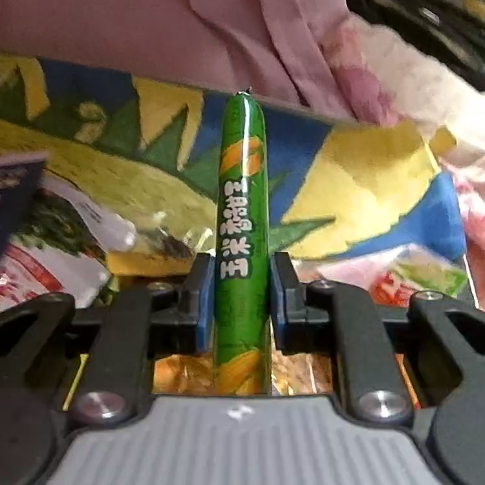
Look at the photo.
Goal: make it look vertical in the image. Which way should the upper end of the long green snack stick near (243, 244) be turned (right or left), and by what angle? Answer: Turn it left by 1 degree
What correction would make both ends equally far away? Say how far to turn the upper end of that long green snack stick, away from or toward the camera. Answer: Turn it toward the camera by 30 degrees
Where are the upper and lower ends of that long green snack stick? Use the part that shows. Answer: (245, 93) and (240, 394)
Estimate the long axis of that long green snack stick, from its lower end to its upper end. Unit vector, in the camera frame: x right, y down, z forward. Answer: (0.02, -0.89, 0.46)
